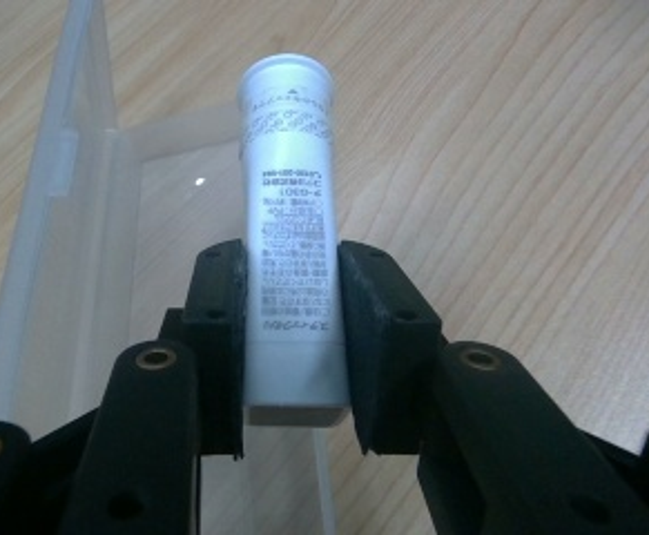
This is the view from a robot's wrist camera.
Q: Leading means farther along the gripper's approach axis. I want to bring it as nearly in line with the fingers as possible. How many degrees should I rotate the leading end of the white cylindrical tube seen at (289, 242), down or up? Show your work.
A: Ends: upper (281, 54); lower (297, 424)
Axis, lower to upper (right, down, forward): [-0.07, -0.92, 0.38]
Fingers: [-0.15, -0.30, 0.94]
Result: Turn it 50° down.
